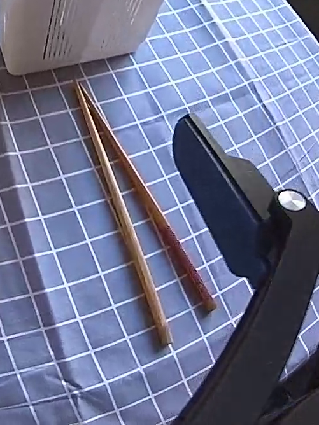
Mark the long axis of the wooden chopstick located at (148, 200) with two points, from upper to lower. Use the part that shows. (81, 86) and (212, 311)
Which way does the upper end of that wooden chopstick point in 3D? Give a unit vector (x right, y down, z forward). x=-0.51, y=-0.86, z=0.04
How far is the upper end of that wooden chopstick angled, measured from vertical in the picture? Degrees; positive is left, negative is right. 30
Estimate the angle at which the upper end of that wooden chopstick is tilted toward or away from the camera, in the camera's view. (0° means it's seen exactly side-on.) 5° away
